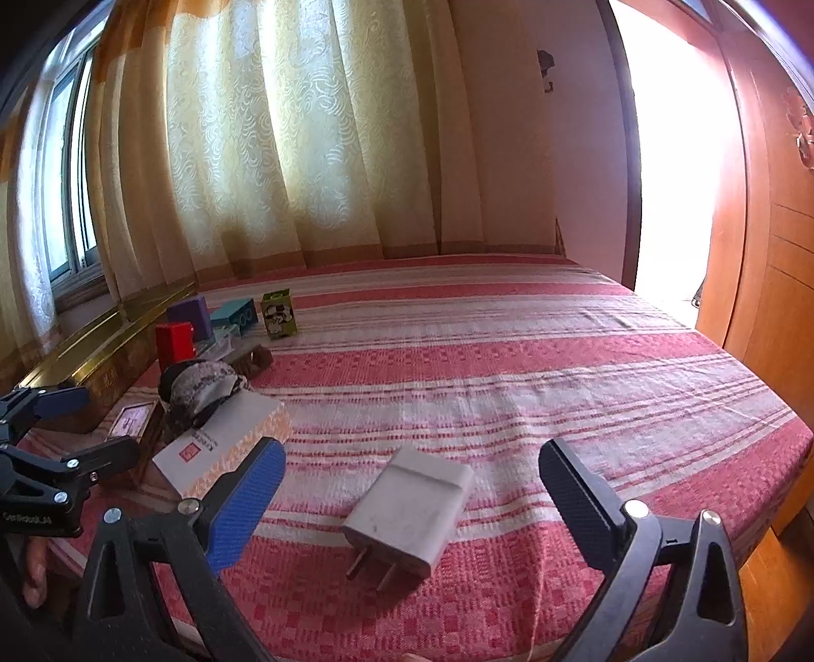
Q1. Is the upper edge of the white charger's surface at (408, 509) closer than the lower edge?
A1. No

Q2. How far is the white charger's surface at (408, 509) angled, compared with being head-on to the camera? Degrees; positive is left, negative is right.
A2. 3

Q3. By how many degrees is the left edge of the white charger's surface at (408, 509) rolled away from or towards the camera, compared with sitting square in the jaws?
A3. 3 degrees away from the camera

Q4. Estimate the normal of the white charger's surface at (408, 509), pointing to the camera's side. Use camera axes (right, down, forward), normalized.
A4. (-0.05, -0.90, -0.44)

